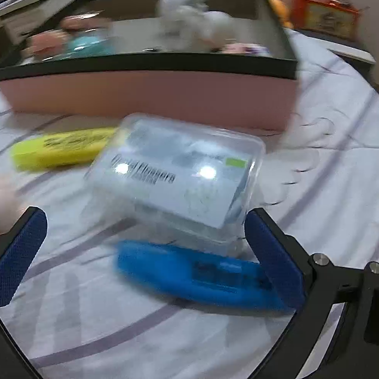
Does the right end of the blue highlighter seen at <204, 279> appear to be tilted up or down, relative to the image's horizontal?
down

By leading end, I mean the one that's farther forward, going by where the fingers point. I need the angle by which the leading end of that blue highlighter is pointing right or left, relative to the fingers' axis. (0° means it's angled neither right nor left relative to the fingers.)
65 degrees left

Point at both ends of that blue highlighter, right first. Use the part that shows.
<295, 294> and <115, 252>

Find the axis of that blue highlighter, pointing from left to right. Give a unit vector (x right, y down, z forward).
(0.96, 0.20, -0.19)

